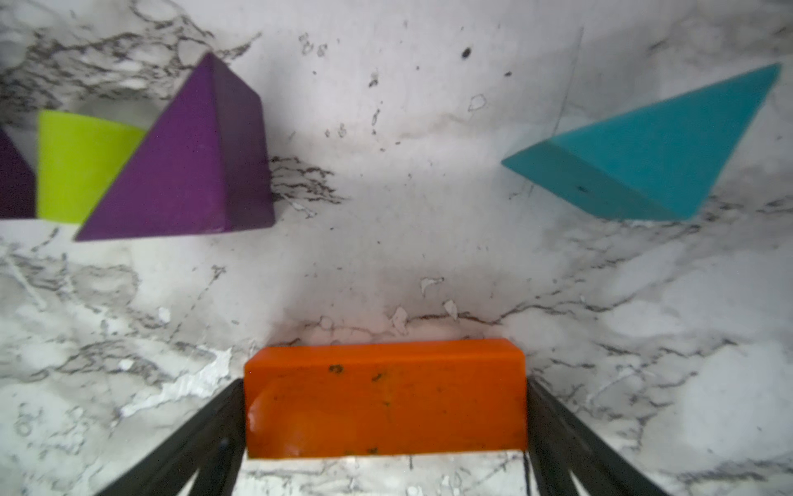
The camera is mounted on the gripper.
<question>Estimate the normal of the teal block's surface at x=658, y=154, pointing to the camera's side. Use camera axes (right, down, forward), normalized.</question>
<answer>x=0.02, y=0.11, z=-0.99</answer>
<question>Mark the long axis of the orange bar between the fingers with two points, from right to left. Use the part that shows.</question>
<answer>x=533, y=390 and x=238, y=413</answer>
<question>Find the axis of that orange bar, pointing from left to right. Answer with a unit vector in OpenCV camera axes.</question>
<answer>x=1.00, y=-0.07, z=0.02</answer>
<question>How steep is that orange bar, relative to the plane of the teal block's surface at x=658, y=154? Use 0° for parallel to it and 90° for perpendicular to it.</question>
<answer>1 deg</answer>
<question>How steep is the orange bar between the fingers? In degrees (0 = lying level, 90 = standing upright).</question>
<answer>1 deg</answer>
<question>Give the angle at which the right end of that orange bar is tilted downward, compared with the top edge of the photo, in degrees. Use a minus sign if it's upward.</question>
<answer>-4</answer>
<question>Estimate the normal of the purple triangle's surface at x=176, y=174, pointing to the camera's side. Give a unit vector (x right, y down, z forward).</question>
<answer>x=0.03, y=0.08, z=-1.00</answer>
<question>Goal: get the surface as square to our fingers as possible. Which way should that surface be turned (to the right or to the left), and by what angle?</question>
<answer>turn it 1 deg to the left</answer>
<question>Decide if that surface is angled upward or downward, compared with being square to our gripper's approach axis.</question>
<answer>upward</answer>
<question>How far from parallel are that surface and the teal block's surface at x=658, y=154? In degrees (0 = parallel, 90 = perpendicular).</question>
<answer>2 deg</answer>
